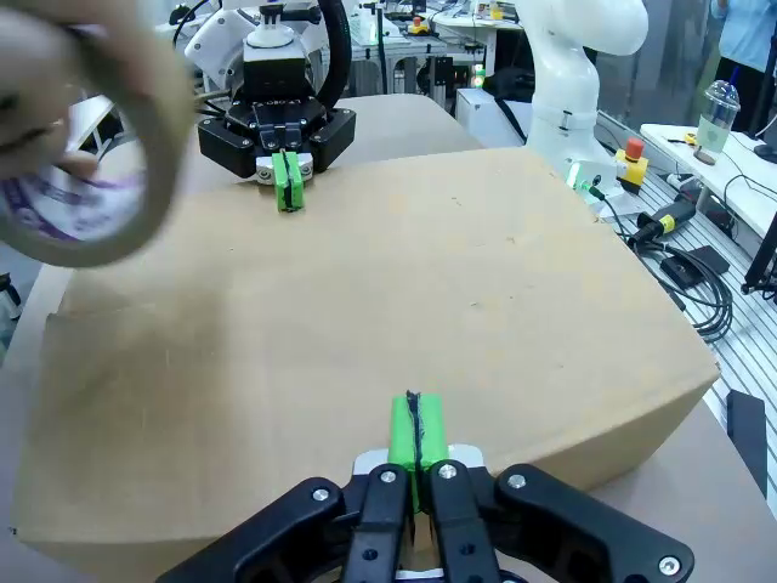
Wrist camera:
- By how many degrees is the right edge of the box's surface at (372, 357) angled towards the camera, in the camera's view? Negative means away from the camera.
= 4
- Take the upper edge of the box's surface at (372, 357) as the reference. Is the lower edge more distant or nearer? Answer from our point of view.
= Nearer.
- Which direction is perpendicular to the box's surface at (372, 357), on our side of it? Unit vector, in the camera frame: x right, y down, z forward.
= x=-0.03, y=-0.77, z=-0.64
